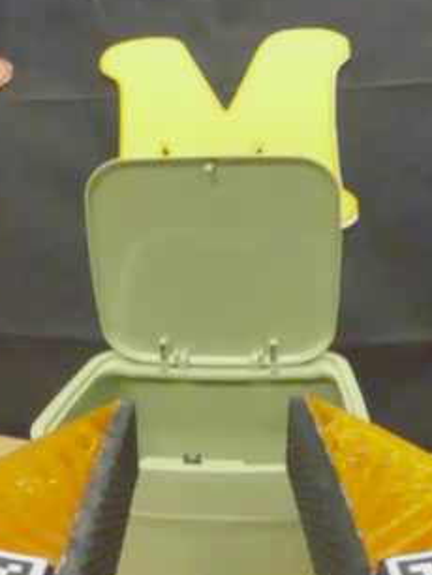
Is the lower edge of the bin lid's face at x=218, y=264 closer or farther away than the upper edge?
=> farther away
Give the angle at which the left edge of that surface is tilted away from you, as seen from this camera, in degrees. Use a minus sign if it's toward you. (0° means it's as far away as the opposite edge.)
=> 5
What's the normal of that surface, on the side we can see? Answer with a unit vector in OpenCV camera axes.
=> x=-0.08, y=0.35, z=-0.93
